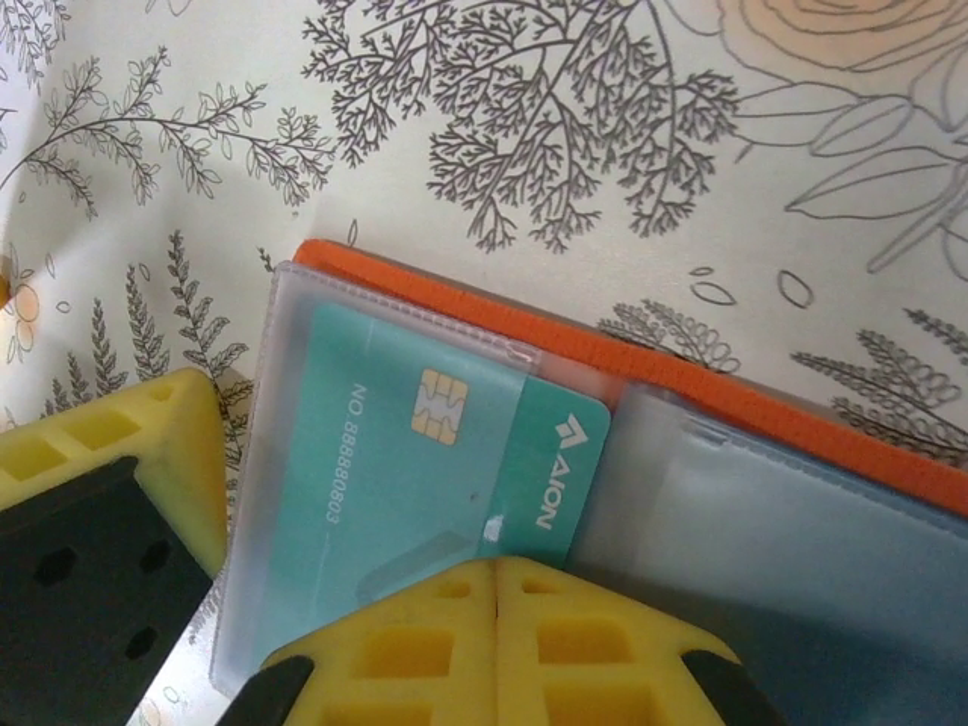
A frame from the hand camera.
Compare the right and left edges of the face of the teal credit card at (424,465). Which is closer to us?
Right.

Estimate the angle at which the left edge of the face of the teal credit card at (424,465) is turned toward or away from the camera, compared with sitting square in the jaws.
Away by 27 degrees.

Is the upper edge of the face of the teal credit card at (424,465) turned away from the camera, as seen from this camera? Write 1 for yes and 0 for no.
0

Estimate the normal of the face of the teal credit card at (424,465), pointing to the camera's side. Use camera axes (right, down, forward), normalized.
x=-0.45, y=0.13, z=-0.88

